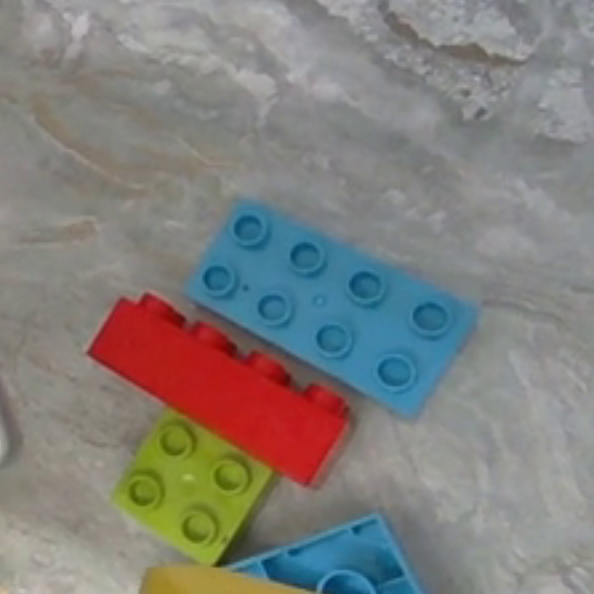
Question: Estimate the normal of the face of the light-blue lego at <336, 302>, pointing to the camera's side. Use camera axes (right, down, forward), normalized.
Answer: x=-0.09, y=-0.20, z=-0.98

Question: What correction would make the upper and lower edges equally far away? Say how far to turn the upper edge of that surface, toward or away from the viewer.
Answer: Turn it 11° toward the viewer.

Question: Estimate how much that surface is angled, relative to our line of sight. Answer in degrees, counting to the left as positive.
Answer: 3

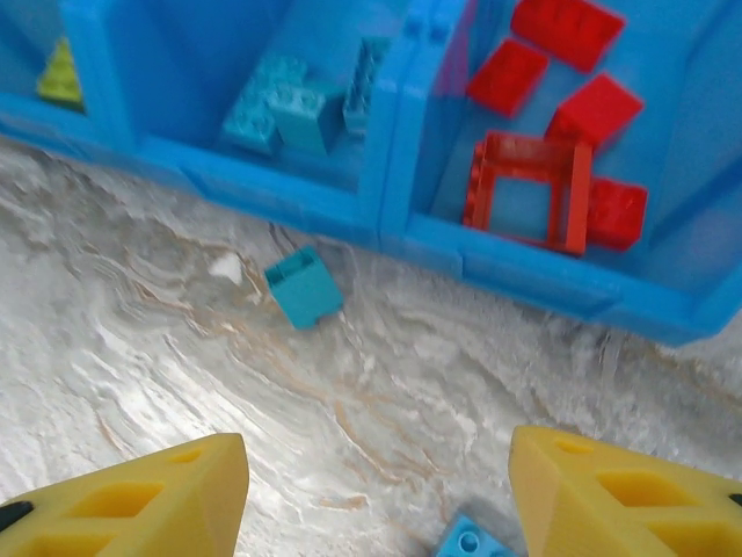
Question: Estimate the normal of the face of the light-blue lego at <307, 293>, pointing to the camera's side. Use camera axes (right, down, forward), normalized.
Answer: x=0.27, y=0.38, z=-0.89

